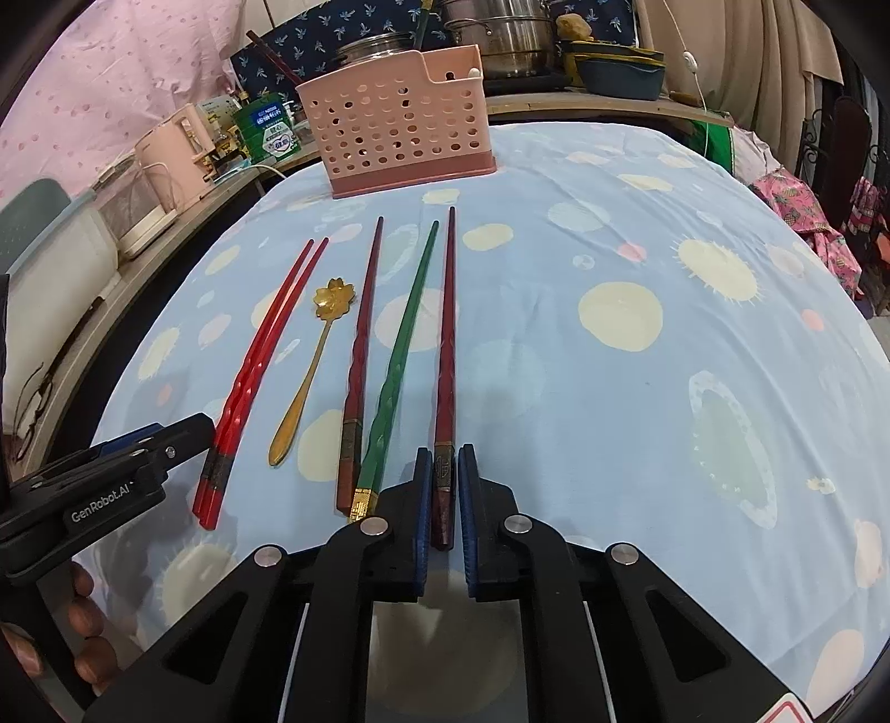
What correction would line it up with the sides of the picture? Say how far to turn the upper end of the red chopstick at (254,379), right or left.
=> turn it 23 deg left
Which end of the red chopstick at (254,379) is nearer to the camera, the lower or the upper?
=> lower
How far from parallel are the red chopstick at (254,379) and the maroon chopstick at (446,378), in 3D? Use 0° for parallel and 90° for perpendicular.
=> 1 deg
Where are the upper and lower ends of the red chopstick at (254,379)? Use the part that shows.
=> (327,238) and (205,529)
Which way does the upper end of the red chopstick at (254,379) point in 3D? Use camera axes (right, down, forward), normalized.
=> x=0.04, y=-0.76, z=0.65
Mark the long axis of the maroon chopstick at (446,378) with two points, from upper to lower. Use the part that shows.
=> (451,207) and (441,550)
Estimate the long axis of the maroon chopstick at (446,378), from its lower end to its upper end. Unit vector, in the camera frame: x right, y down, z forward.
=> x=0.03, y=-0.76, z=0.65
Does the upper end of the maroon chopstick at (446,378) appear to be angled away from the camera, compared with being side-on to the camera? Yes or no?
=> yes
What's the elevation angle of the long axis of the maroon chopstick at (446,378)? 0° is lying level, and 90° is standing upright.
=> 0 deg
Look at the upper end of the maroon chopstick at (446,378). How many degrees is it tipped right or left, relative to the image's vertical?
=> 2 deg right
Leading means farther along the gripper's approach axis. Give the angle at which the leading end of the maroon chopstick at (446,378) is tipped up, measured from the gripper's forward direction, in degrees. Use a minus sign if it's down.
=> 37
